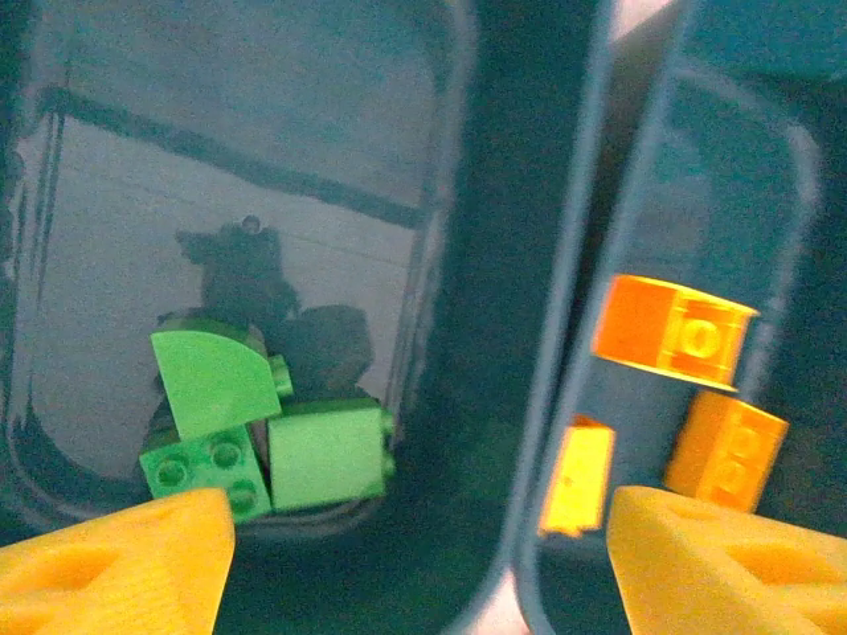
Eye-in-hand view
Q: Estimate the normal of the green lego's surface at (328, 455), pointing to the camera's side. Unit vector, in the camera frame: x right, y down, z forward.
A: x=0.33, y=0.10, z=-0.94
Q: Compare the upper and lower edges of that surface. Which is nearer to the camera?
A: Upper.
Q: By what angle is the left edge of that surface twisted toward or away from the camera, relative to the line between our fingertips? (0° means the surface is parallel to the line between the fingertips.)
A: Toward by 19°.
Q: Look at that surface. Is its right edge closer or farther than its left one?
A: Farther.
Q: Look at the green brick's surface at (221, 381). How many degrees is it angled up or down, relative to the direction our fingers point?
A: Up by 18°.
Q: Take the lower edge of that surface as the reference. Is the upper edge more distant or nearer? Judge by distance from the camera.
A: Nearer.
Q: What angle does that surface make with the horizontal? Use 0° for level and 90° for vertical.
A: 3°.
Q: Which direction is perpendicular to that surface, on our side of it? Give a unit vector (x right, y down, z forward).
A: x=0.26, y=0.13, z=-0.96
